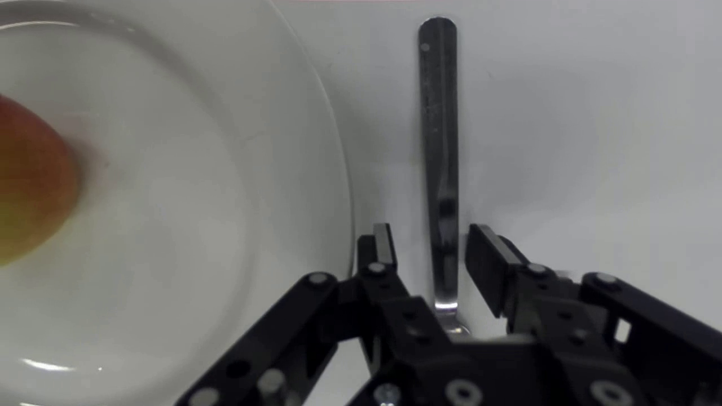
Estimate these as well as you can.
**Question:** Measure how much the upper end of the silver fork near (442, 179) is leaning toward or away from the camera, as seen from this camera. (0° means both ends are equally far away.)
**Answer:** Toward by 1 degree.

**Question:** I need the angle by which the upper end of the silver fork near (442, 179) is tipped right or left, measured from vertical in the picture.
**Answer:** Left by 2 degrees.

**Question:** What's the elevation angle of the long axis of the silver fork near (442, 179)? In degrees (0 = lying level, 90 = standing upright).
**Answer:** 0 degrees.

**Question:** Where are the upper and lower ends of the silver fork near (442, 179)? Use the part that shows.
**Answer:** (435, 17) and (448, 336)

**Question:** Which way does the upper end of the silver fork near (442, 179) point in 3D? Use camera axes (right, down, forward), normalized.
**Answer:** [-0.05, -1.00, -0.07]

